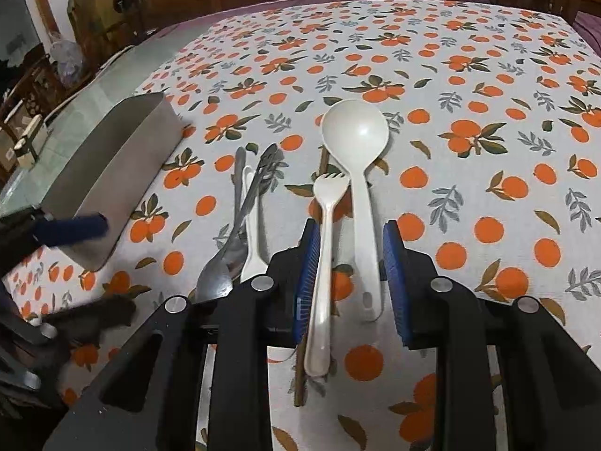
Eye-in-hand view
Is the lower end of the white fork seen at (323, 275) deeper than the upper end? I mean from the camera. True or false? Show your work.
Ends: lower (317, 376); upper (331, 172)
Axis, upper to lower (right, down, forward): [-0.12, 0.92, -0.36]
Result: False
